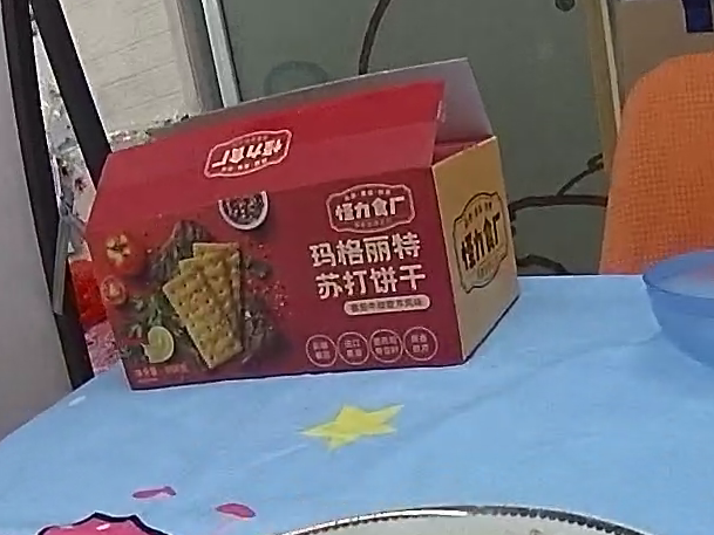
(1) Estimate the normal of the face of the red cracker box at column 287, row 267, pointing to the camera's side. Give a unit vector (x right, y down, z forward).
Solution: x=-0.39, y=0.26, z=-0.88
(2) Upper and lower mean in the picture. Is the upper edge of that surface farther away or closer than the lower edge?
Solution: closer
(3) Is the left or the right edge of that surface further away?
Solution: left
